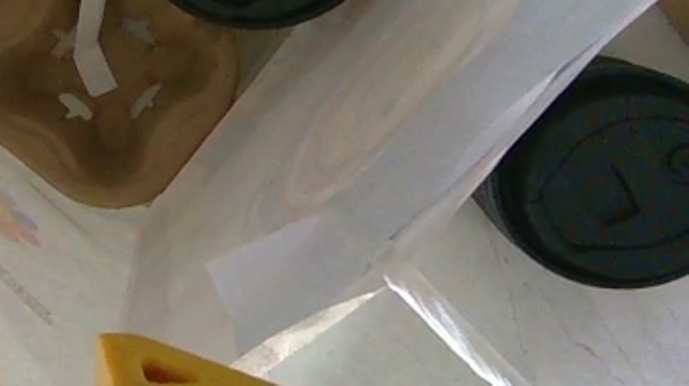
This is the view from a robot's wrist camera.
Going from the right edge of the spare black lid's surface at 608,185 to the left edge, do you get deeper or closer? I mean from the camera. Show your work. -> Normal (right, down, forward): [0.13, 0.23, -0.96]
Result: Closer.
